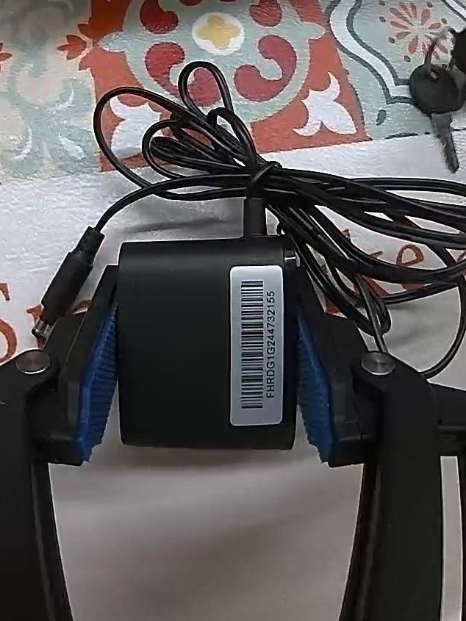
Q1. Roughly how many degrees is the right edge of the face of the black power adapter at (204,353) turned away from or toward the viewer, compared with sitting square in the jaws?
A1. Toward by 6°

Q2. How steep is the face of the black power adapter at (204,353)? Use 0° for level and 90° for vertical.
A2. 13°

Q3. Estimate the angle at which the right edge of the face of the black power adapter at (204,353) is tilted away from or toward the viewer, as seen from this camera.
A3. Toward by 5°

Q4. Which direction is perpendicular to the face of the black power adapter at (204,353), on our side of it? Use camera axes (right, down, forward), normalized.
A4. x=-0.03, y=0.04, z=-1.00

